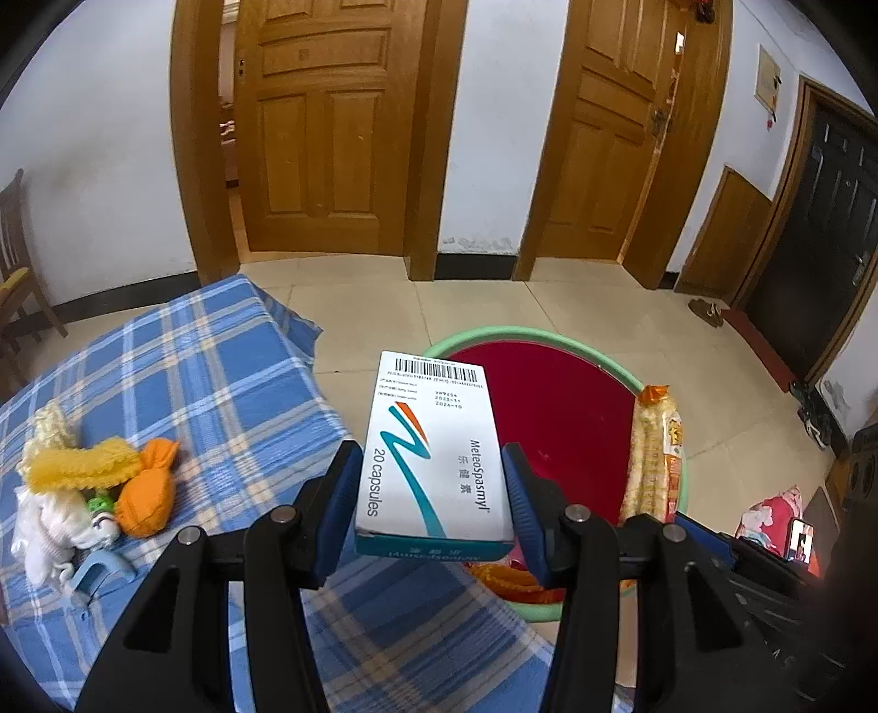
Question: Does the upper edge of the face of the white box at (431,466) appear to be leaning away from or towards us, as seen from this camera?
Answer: Away

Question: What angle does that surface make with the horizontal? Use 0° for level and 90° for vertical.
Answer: 7°

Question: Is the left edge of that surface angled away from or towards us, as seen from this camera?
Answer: Towards

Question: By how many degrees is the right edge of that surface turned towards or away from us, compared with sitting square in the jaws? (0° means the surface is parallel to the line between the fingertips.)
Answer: Away by 10°

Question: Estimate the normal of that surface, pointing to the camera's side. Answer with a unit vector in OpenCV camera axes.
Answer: [0.19, -0.78, -0.59]

